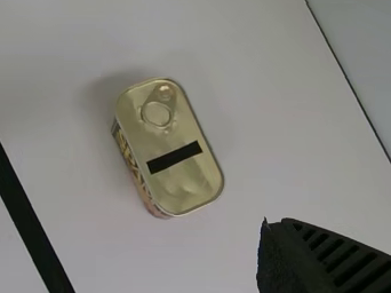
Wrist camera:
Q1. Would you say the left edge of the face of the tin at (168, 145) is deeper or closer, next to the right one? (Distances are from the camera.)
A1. Closer.

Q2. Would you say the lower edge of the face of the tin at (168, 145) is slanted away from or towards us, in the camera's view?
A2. Towards us.

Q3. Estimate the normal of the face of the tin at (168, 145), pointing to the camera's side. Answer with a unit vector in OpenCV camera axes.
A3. x=0.26, y=-0.24, z=-0.94

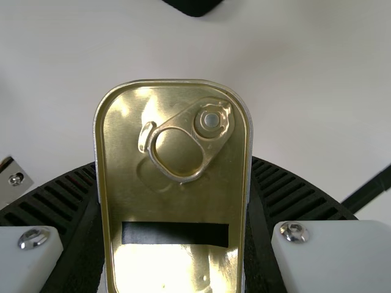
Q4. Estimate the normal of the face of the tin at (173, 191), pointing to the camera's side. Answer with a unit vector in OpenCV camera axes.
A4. x=-0.01, y=0.14, z=-0.99

